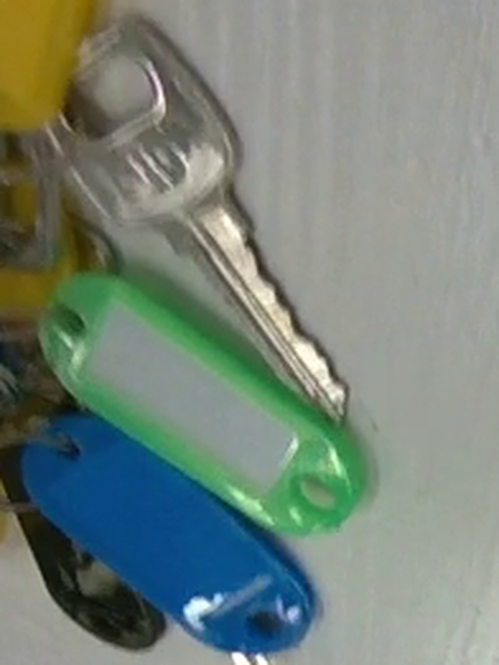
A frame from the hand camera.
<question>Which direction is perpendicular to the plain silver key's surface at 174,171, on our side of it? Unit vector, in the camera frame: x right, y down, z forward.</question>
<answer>(-0.62, 0.39, -0.68)</answer>
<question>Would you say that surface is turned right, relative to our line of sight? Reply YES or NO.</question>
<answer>NO</answer>
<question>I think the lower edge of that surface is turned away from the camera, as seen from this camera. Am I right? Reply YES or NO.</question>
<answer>YES</answer>
